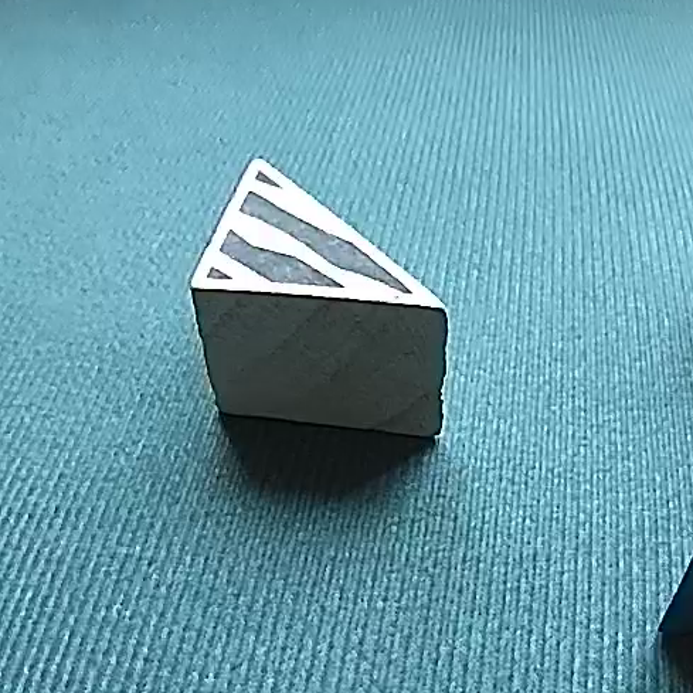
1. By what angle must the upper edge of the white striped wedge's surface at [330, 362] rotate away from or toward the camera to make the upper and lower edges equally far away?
turn it 43° away from the camera
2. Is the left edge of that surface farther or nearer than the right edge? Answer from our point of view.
farther
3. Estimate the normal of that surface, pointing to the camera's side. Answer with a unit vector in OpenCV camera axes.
x=-0.19, y=0.66, z=-0.73
